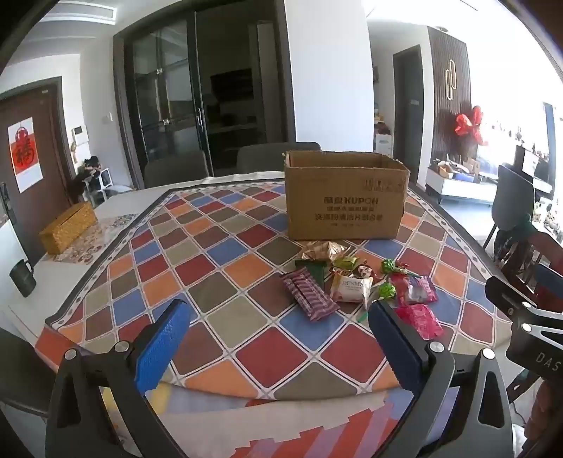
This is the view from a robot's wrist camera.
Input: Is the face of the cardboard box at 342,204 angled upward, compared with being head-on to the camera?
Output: No
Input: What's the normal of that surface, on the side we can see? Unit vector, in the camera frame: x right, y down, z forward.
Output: (-0.08, 0.54, -0.84)
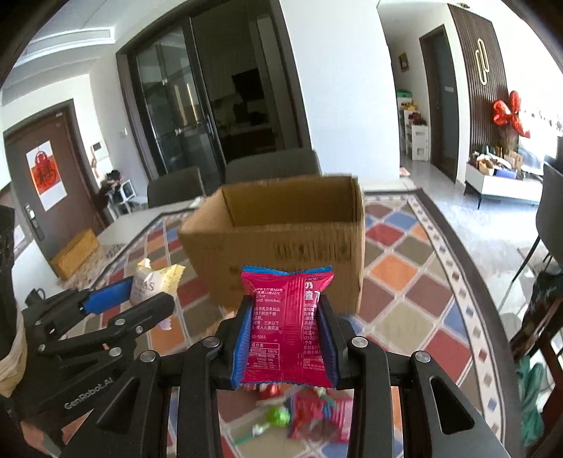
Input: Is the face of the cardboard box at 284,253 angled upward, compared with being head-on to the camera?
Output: No
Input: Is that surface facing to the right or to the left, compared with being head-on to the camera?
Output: To the left
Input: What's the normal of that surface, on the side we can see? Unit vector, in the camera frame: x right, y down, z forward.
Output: (-0.24, 0.56, -0.79)
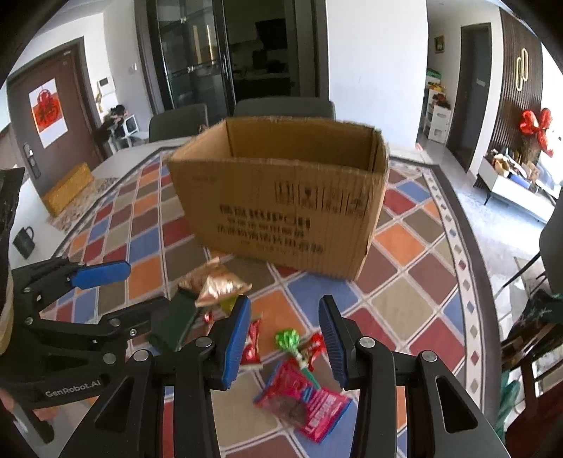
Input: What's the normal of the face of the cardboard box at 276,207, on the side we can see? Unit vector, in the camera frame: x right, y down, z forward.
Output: (-0.33, 0.69, -0.65)
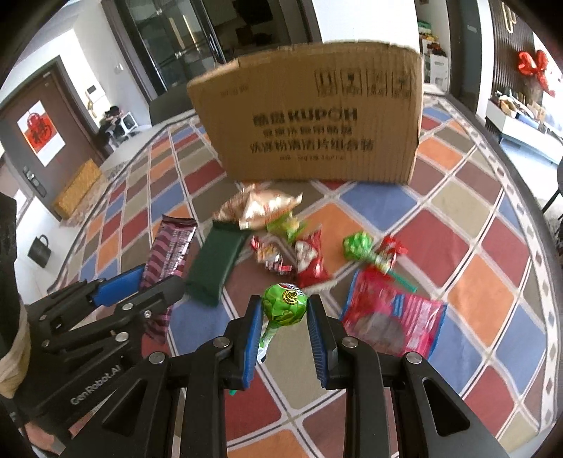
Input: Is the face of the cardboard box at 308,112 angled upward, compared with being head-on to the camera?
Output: No
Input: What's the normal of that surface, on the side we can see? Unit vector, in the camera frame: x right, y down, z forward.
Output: (-0.26, 0.81, -0.53)
